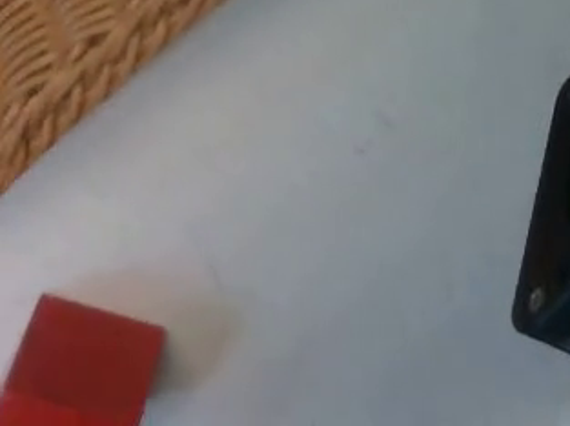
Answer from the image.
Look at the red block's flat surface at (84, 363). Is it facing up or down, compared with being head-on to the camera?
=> up
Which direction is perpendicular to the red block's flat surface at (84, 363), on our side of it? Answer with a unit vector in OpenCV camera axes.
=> x=0.37, y=-0.69, z=-0.62
